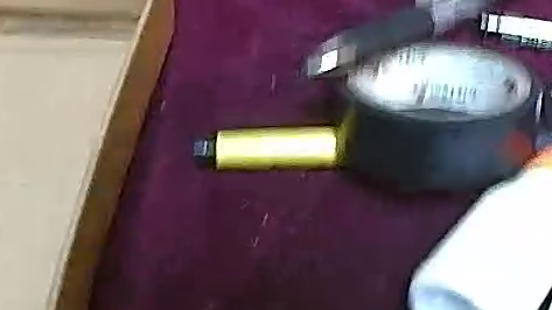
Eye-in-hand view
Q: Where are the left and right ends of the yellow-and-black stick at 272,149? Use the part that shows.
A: 196,153 and 347,146
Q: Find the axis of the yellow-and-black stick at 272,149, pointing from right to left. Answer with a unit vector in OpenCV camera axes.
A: (-1.00, 0.04, 0.01)
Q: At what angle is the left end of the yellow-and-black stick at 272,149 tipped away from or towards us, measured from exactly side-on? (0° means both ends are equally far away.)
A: 1 degree away from us
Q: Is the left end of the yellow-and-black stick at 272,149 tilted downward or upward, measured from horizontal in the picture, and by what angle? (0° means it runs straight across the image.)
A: 3 degrees downward
